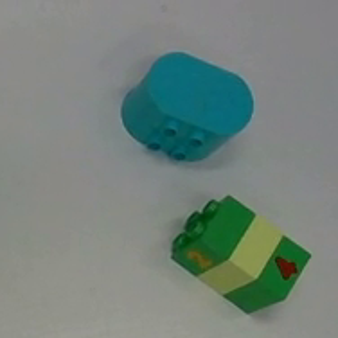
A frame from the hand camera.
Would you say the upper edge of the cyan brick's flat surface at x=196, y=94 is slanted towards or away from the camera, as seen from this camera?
Away from the camera.
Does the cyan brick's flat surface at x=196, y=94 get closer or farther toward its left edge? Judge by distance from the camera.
Closer.
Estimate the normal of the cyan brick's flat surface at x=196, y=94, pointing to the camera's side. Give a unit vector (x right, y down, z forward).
x=0.45, y=-0.40, z=-0.80
